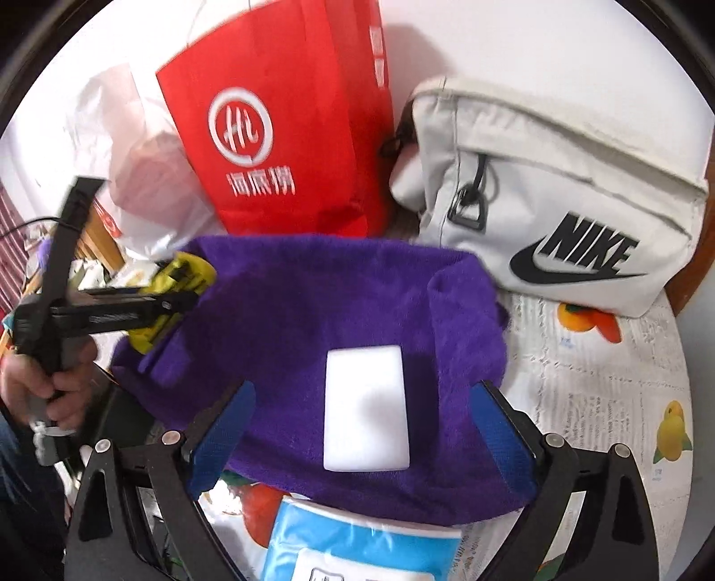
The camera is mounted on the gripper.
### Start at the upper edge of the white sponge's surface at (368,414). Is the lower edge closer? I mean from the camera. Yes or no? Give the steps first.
Normal (right, down, forward): (-0.16, -0.66, -0.73)
Result: Yes.

